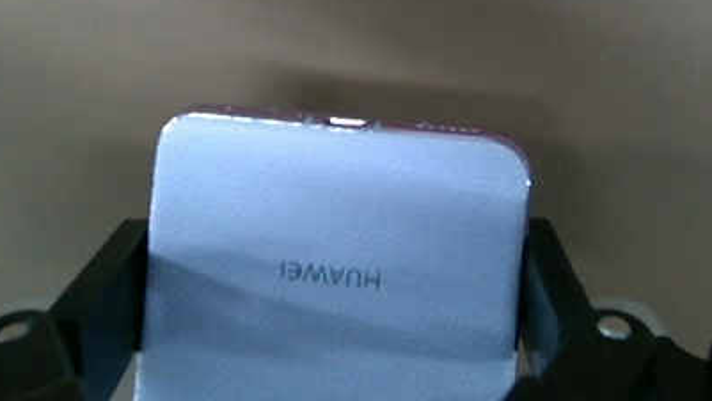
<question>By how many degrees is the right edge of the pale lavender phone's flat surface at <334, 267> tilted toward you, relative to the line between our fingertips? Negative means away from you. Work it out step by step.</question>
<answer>Normal (right, down, forward): [-0.04, 0.26, -0.96]
Line between the fingertips: [1.00, -0.01, -0.04]
Result: 0</answer>
